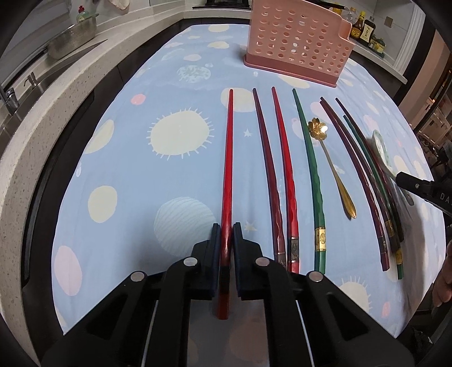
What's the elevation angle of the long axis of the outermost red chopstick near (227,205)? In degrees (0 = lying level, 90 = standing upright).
1 degree
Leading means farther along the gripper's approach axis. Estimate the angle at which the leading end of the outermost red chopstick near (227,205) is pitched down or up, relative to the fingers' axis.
up by 47 degrees
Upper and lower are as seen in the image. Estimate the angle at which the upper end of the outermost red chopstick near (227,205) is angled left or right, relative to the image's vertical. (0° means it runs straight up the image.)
right by 2 degrees
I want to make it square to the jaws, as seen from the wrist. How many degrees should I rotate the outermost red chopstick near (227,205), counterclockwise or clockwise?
turn it counterclockwise by 3 degrees
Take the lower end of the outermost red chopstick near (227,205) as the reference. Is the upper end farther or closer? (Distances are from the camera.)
farther
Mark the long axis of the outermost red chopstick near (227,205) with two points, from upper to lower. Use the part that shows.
(231,89) and (222,319)
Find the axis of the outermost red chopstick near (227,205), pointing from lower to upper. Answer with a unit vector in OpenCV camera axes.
x=0.04, y=-0.89, z=0.46
